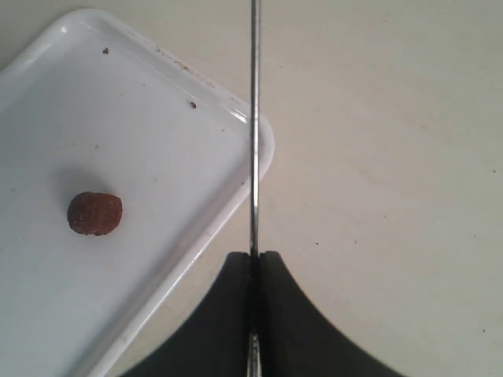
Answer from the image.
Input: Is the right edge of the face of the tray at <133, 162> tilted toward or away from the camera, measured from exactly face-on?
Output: Toward the camera.
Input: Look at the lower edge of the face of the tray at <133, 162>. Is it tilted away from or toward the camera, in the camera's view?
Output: Toward the camera.
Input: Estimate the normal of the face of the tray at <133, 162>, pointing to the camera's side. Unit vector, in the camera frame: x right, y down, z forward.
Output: [-0.11, -0.29, -0.95]
